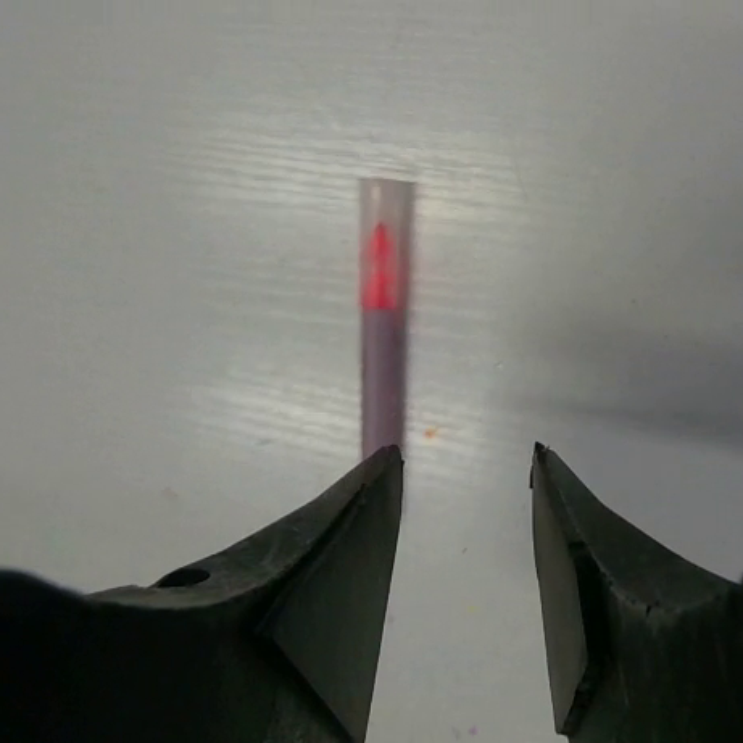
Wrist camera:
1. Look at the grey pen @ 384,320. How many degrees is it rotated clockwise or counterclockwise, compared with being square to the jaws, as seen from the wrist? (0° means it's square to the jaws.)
CW by 3 degrees
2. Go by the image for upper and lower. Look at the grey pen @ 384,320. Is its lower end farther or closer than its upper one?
farther
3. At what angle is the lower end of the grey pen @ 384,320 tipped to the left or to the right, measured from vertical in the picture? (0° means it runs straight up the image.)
0 degrees
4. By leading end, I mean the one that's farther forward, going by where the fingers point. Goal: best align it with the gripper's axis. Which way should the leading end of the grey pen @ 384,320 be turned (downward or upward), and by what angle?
turn it down by 56 degrees
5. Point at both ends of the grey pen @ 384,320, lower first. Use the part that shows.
385,456 and 384,179
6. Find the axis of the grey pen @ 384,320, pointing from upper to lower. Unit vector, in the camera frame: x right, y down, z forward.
[0.01, 0.97, 0.26]
